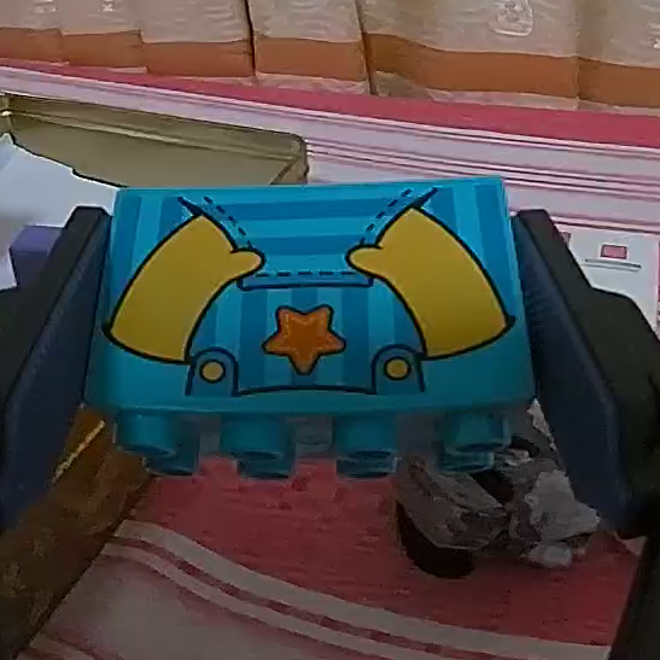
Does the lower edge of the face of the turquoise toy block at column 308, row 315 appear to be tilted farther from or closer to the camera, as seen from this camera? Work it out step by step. Normal (right, down, forward): [-0.05, -0.36, -0.93]
Result: Closer to the camera.
